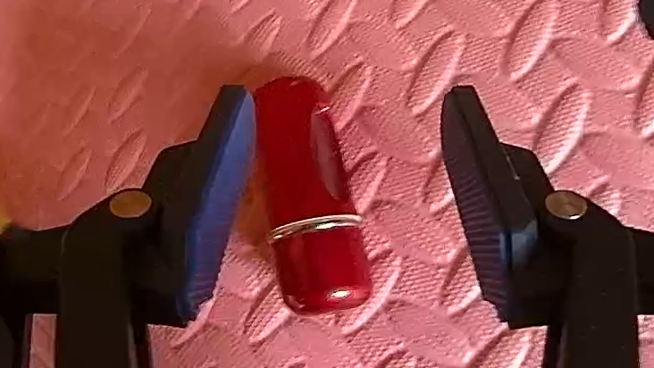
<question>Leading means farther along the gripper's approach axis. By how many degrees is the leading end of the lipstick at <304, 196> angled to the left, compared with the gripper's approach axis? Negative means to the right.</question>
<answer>15</answer>
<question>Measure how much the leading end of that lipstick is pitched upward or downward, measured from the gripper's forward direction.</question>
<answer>35° upward</answer>
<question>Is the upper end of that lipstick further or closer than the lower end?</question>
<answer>further</answer>
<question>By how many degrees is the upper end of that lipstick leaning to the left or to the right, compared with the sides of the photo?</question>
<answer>12° to the left</answer>
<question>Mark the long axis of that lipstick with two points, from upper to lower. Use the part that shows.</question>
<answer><281, 76> and <330, 313></answer>
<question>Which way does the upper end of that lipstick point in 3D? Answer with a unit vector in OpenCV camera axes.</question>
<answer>[-0.20, -0.94, 0.28]</answer>
